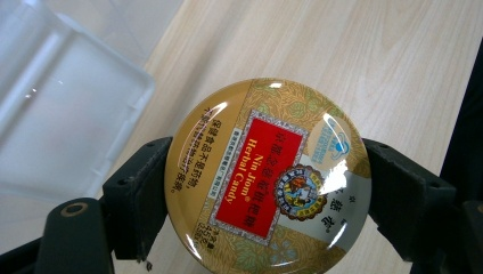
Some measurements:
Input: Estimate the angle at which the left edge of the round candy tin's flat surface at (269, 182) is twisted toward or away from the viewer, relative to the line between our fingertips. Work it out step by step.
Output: Normal (right, down, forward): [-0.01, -0.07, -1.00]
Line between the fingertips: [1.00, 0.00, 0.00]
Result: 1 degree away
